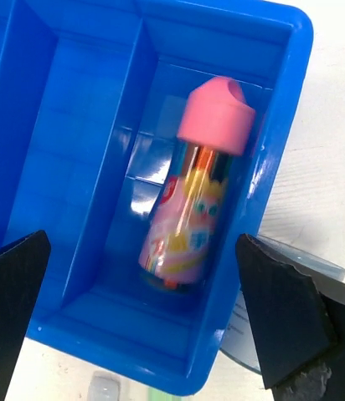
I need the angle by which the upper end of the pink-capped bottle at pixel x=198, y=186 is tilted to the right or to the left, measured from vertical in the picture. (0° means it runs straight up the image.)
18 deg to the right
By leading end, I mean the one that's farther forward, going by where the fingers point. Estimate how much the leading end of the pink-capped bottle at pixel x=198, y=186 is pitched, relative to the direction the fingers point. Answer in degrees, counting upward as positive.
37
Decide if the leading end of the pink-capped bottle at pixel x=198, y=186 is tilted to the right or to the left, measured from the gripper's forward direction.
To the right
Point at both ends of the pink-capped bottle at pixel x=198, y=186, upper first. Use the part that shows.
x=233, y=80 and x=164, y=286
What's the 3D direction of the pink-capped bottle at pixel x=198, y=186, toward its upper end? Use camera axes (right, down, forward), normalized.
(0.32, -0.95, 0.07)
